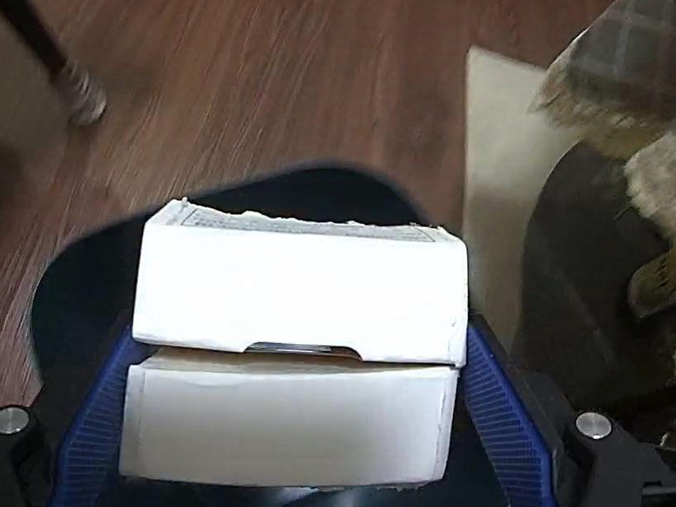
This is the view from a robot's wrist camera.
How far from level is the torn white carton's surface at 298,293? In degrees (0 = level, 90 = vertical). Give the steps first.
Normal (right, down, forward): (0.14, -0.19, -0.97)
Up: (0.17, -0.36, -0.92)
Result: 10°

